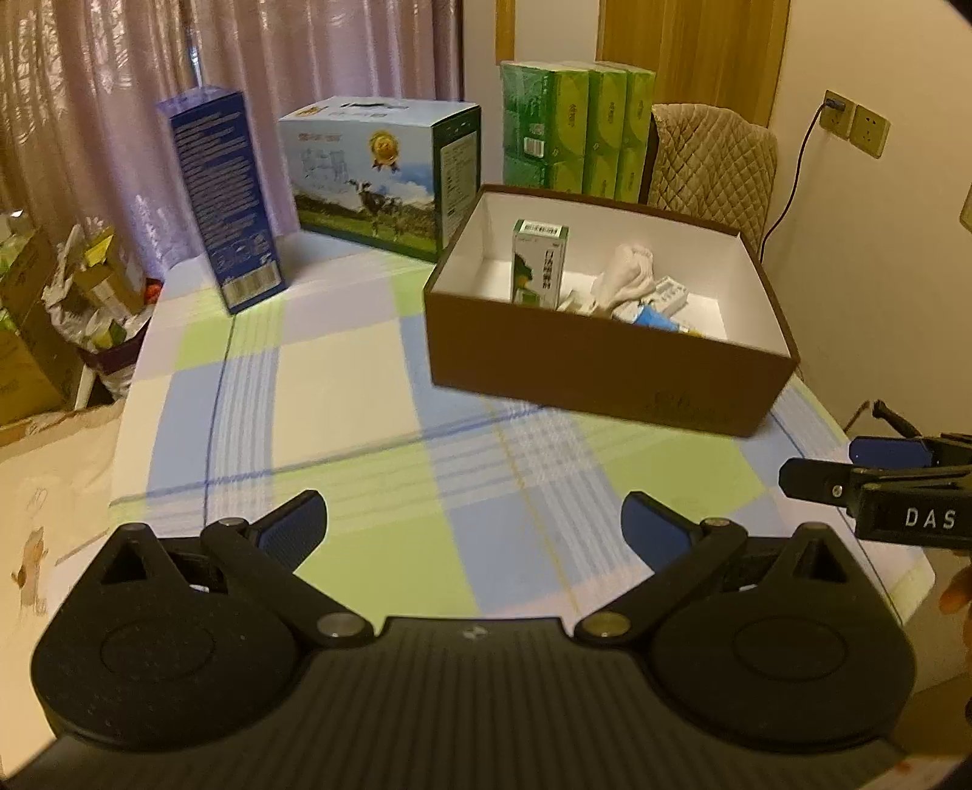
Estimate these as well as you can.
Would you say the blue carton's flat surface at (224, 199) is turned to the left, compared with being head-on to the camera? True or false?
false
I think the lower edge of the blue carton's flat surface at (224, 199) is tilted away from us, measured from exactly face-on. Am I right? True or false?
true
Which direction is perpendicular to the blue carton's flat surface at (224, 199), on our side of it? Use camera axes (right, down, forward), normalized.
(0.66, 0.58, -0.47)
